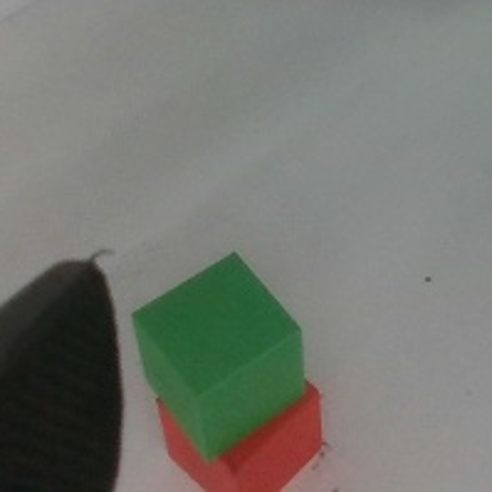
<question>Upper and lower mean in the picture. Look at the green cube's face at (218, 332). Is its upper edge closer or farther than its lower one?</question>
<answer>farther</answer>
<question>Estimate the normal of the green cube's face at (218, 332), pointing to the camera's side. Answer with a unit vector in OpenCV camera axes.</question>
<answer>x=-0.05, y=-0.60, z=-0.80</answer>
